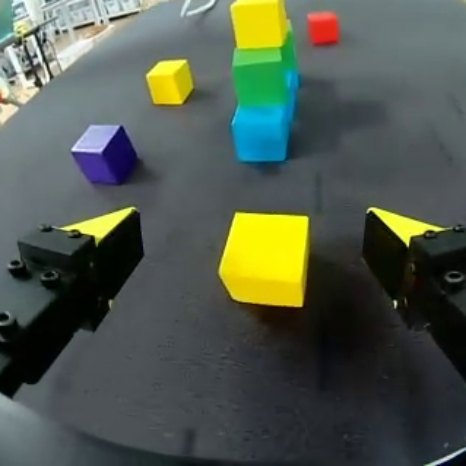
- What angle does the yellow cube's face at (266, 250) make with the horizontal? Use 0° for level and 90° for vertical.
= 3 degrees
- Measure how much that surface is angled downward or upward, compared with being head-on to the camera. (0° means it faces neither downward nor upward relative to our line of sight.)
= up by 28 degrees
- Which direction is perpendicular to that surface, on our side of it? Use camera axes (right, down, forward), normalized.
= x=-0.19, y=-0.51, z=-0.84
